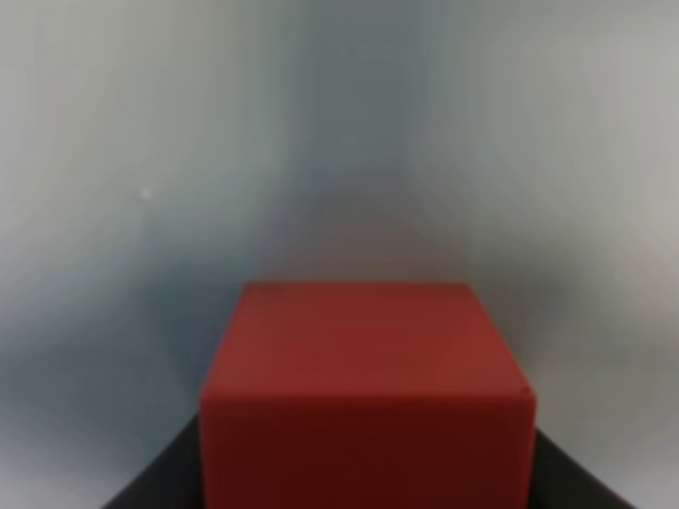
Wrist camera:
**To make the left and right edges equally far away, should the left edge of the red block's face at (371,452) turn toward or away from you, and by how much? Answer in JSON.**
{"turn": "away", "degrees": 6}

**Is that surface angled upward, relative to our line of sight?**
No

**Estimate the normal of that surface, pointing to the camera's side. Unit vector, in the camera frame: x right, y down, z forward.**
(0.06, 0.13, -0.99)

